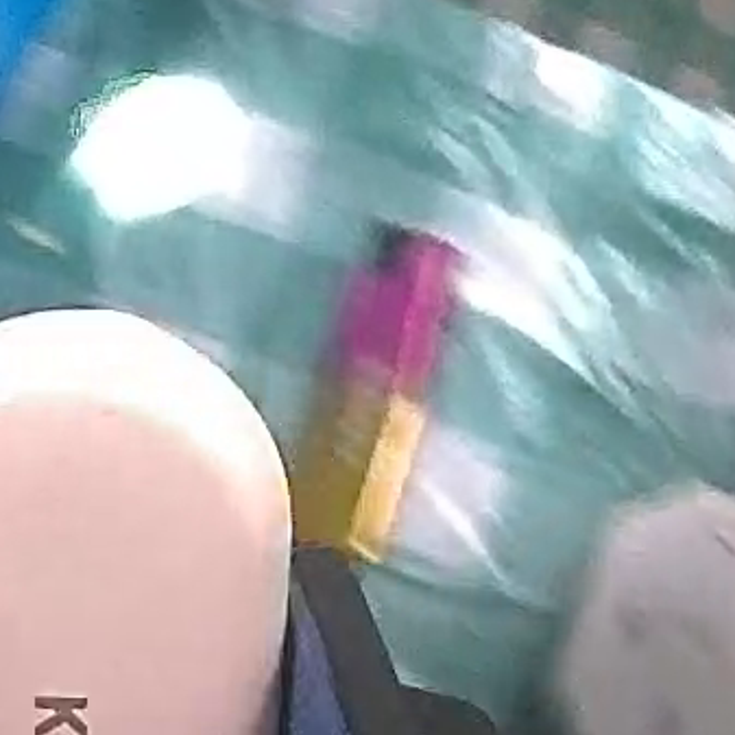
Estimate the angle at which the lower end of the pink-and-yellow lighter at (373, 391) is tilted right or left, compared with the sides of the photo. left by 16 deg
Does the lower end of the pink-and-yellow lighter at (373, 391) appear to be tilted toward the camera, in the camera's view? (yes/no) yes
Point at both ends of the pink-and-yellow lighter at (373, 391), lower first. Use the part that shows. (325, 550) and (418, 231)
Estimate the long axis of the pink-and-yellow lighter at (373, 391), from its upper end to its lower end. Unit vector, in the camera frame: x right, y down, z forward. (-0.26, 0.91, -0.33)
